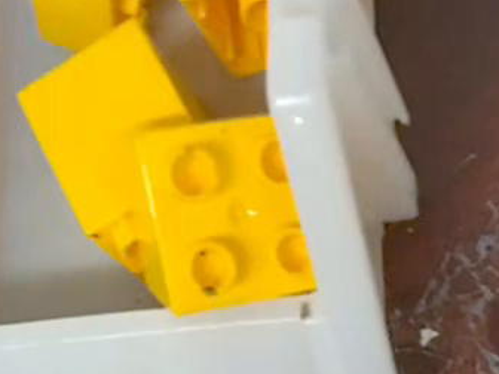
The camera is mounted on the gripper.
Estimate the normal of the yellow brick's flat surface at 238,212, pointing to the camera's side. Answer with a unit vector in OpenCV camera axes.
(0.10, 0.06, -0.99)
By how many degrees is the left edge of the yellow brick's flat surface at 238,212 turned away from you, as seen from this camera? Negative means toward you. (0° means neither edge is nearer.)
-5
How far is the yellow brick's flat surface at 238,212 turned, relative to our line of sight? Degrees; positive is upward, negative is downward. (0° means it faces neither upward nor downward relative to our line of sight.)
-5
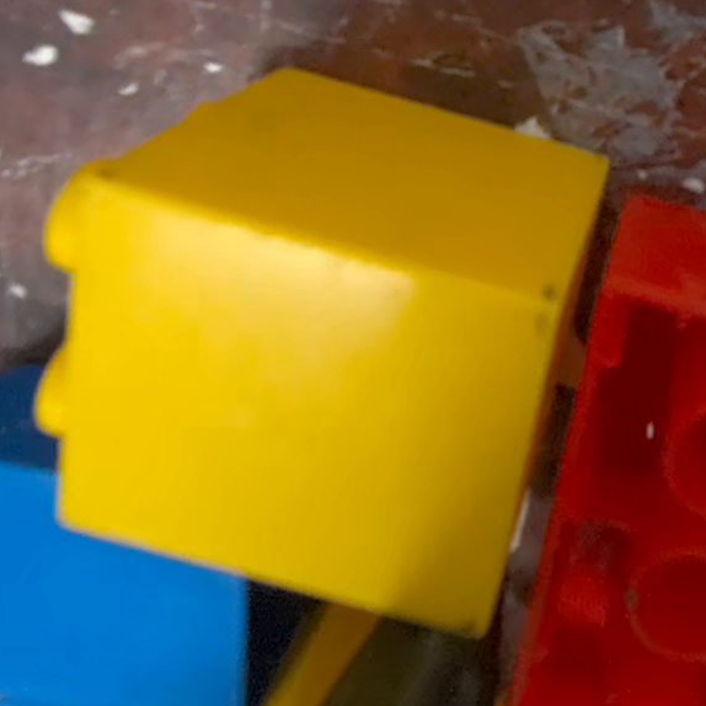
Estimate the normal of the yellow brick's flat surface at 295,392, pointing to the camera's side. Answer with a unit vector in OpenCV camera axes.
(-0.37, 0.50, -0.78)
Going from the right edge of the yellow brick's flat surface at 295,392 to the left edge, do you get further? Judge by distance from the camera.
yes
